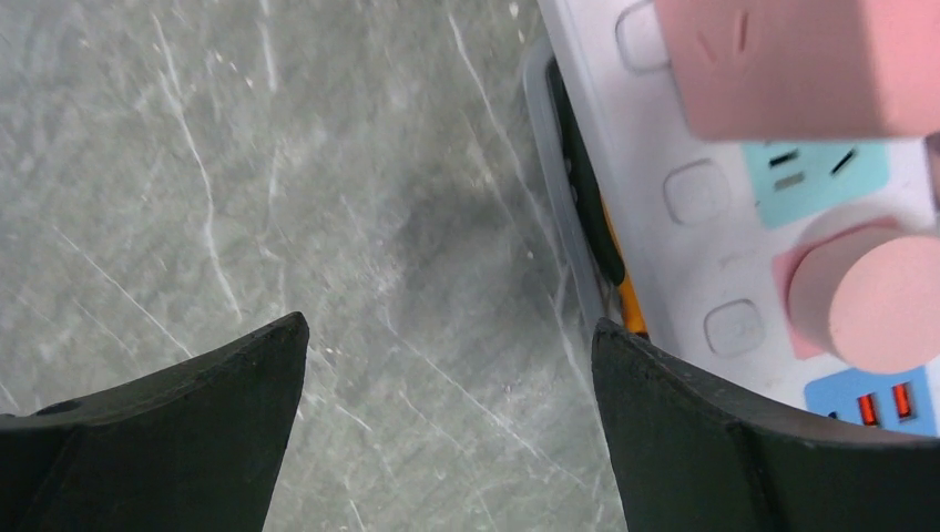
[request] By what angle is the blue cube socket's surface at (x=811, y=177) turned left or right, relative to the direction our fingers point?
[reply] 3° left
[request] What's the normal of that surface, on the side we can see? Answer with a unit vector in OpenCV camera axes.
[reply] [-0.04, 0.21, -0.98]
